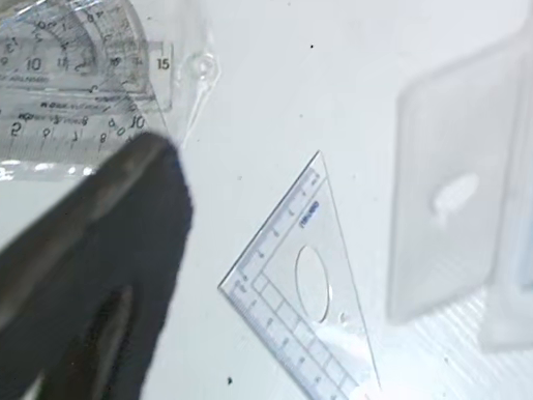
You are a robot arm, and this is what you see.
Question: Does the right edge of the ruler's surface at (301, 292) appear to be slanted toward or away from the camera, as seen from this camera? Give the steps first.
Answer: Normal (right, down, forward): [0.45, -0.24, -0.86]
Result: away from the camera

